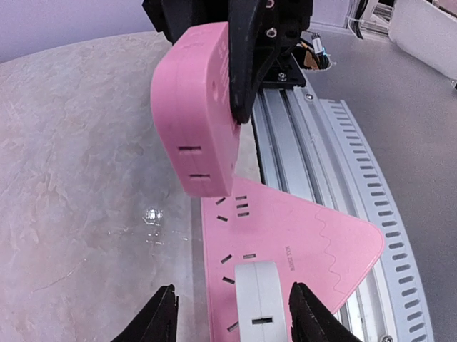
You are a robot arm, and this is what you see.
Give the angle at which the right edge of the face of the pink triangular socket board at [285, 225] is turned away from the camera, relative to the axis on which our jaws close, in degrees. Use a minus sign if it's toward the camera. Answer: -8
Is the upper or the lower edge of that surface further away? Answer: upper
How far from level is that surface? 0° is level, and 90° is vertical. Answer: 11°
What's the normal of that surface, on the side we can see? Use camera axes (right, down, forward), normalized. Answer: (-0.16, -0.58, -0.80)
